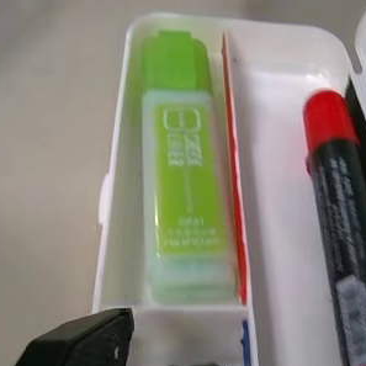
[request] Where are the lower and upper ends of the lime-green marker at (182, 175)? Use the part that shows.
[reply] (193, 304) and (170, 31)
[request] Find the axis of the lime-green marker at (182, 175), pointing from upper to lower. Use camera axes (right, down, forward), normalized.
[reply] x=0.05, y=0.72, z=-0.70
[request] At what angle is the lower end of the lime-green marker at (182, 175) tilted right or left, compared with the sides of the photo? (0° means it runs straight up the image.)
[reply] 5 degrees right.
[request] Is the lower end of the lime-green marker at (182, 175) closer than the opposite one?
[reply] Yes.
